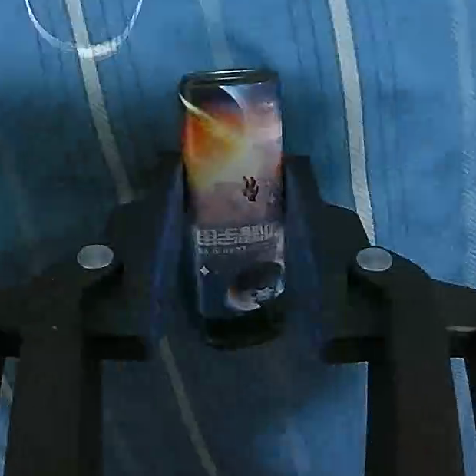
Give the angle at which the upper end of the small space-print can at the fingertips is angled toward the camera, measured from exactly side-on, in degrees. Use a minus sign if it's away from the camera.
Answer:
24
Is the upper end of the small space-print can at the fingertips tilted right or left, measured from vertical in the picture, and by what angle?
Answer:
0°
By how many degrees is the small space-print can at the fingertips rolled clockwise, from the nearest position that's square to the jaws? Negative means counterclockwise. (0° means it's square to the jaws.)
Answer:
-1
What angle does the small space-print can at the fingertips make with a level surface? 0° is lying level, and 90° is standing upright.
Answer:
3°
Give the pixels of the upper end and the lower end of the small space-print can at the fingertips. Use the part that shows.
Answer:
x=234, y=70 and x=236, y=345
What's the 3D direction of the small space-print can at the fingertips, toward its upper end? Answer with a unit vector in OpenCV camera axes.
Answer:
(-0.01, -0.90, -0.43)
